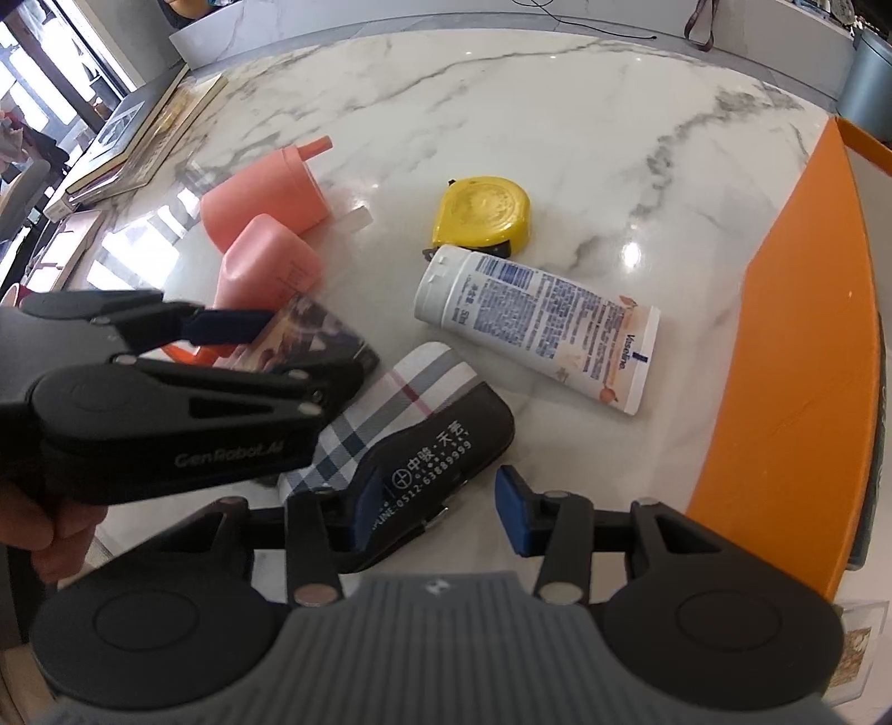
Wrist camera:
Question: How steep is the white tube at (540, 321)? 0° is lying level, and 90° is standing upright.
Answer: 14°.

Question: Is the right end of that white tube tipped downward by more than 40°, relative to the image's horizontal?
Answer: No.

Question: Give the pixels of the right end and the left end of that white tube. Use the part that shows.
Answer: (653, 375) and (424, 272)

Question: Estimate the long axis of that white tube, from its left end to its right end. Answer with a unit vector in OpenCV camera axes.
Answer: (0.91, 0.40, -0.08)

